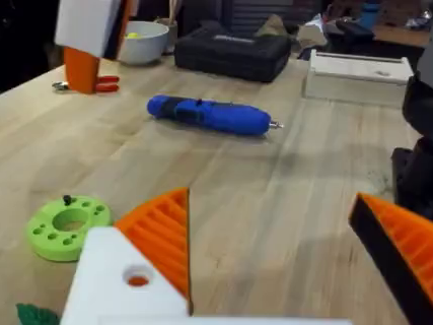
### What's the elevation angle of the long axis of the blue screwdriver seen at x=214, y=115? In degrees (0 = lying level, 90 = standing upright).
2 degrees

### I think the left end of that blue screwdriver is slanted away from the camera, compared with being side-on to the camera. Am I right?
Yep

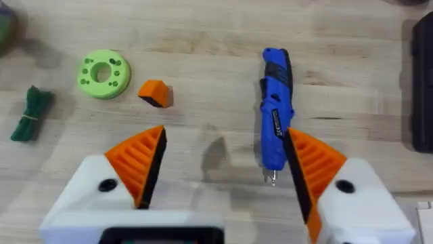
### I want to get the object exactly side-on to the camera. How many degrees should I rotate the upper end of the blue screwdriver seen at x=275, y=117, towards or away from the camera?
Turn it 13 degrees towards the camera

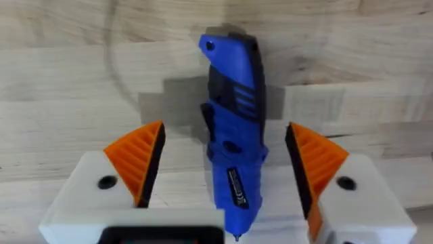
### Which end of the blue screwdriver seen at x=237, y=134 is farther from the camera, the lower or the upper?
Lower

